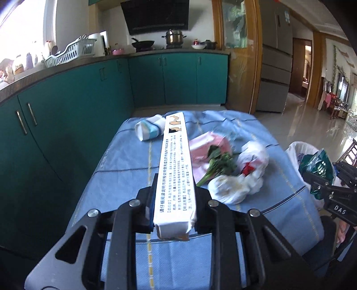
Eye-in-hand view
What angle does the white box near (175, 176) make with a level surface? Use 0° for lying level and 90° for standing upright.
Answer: 2 degrees.
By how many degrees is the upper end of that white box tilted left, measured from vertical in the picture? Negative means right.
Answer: -1
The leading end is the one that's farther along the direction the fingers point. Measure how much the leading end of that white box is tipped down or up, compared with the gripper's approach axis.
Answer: 19 degrees up.
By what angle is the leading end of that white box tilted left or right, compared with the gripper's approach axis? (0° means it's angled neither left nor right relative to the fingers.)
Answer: 2 degrees right.
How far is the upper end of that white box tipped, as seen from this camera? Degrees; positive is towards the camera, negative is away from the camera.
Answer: -54
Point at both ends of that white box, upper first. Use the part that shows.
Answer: (176, 112) and (173, 240)
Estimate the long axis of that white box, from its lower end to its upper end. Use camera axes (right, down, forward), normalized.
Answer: [0.00, -0.58, 0.82]
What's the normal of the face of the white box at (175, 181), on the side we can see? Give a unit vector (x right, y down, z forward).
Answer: [-0.09, -0.81, -0.58]
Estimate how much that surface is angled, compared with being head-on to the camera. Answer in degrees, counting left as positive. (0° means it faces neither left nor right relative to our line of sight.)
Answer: 7
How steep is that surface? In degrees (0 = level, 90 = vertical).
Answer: 4 degrees.
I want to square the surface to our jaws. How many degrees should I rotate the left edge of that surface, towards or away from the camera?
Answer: Turn it 7 degrees towards the camera.
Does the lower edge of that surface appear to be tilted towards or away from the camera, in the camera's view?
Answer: Towards the camera.
